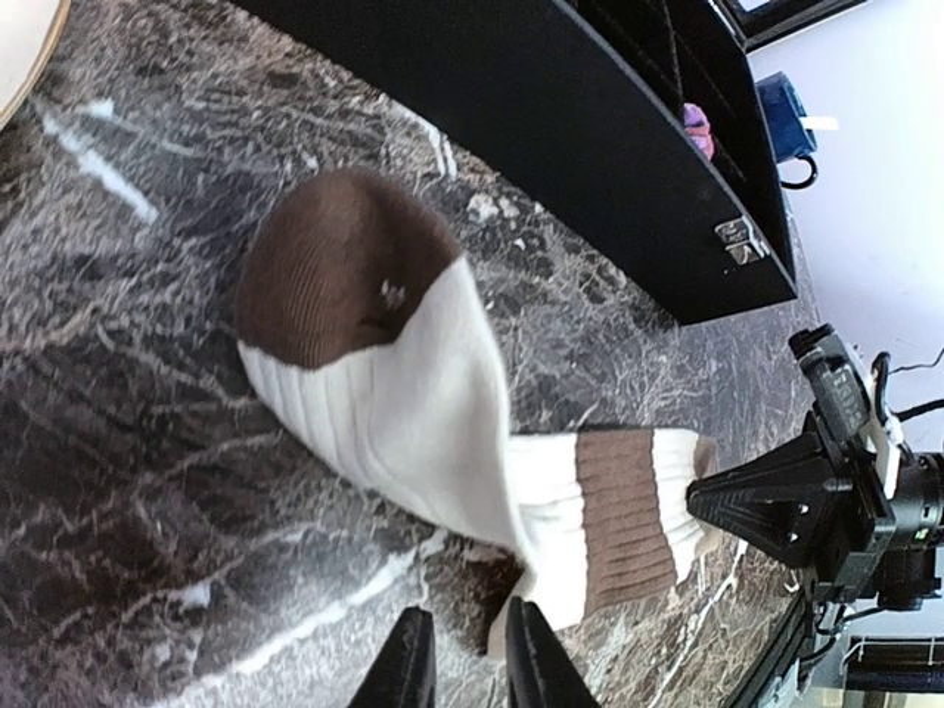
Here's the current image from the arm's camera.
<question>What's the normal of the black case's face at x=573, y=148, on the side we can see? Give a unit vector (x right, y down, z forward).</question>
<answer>[-0.21, 0.91, -0.36]</answer>
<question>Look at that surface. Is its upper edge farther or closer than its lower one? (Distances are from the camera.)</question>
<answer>Closer.</answer>
